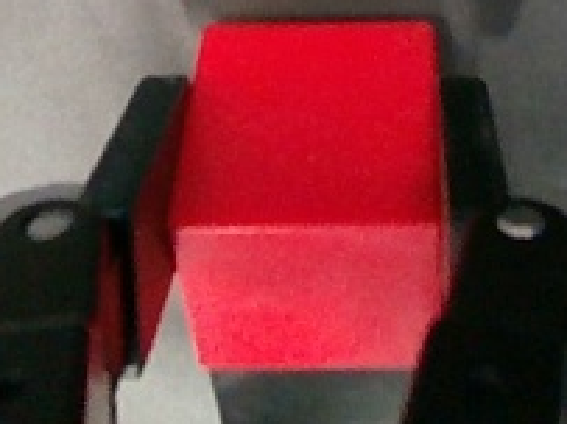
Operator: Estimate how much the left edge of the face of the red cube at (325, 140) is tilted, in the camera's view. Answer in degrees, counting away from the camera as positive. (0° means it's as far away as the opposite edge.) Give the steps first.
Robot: Normal (right, down, forward): x=-0.02, y=-0.57, z=-0.82
Result: 0
